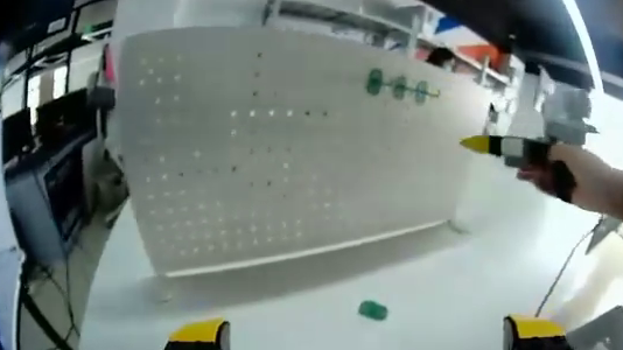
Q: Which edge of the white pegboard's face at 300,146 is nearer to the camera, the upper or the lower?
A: The upper edge
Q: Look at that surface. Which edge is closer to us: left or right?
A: The left edge
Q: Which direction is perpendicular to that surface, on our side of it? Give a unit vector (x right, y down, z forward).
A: (0.35, 0.38, -0.86)
